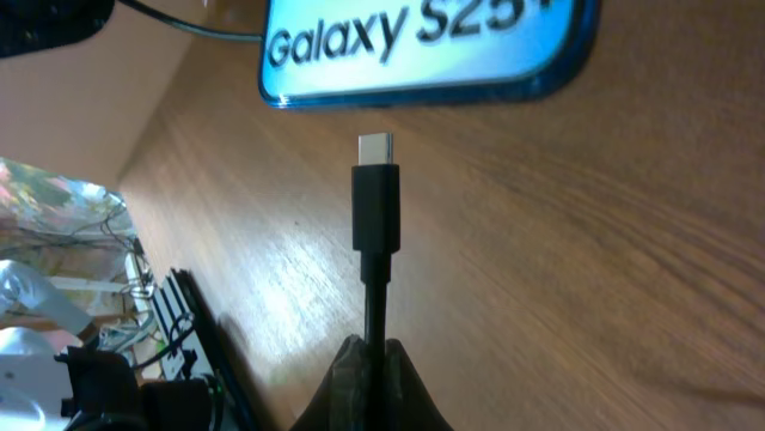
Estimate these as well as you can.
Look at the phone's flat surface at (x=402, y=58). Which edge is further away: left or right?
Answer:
the left edge
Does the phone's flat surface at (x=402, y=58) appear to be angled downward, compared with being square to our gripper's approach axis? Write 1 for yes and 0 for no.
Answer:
0
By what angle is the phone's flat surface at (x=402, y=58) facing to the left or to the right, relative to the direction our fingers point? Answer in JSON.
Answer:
{"direction": "left", "degrees": 41}
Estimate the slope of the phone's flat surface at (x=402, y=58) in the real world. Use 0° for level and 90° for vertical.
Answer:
14°
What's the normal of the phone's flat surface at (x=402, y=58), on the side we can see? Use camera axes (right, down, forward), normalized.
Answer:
(-0.62, -0.01, -0.79)
